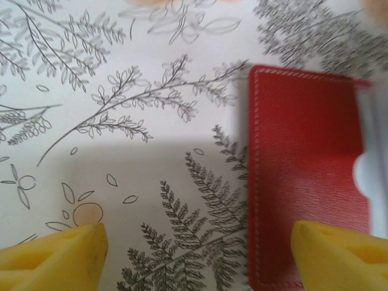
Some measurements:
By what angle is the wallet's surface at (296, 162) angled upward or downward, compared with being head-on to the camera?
5 deg upward.

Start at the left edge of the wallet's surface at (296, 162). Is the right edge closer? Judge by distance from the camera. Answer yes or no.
No.

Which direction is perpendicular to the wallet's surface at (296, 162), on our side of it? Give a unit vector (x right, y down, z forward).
x=0.14, y=-0.14, z=-0.98

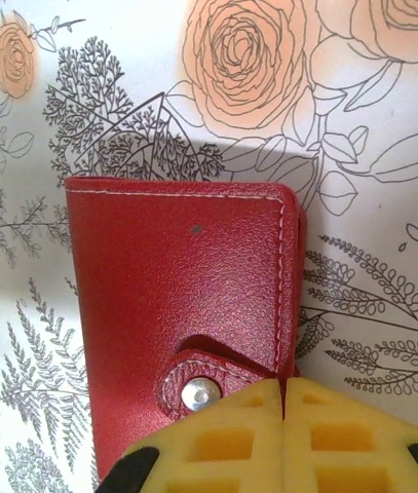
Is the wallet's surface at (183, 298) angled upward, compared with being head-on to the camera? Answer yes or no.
No.

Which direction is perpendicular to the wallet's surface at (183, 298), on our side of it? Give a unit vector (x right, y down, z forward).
x=-0.53, y=0.21, z=-0.82

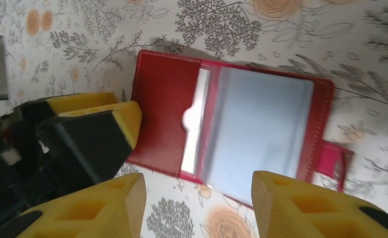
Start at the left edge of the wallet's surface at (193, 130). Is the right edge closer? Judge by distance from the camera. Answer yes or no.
Yes.

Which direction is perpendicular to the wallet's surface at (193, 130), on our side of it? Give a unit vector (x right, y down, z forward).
x=-0.37, y=0.12, z=-0.92

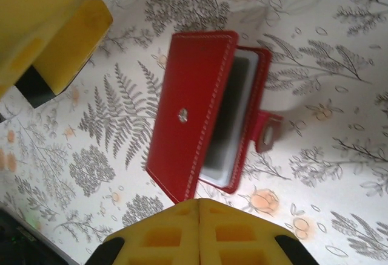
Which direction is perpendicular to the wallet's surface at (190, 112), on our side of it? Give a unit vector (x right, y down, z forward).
x=-0.81, y=-0.12, z=-0.57

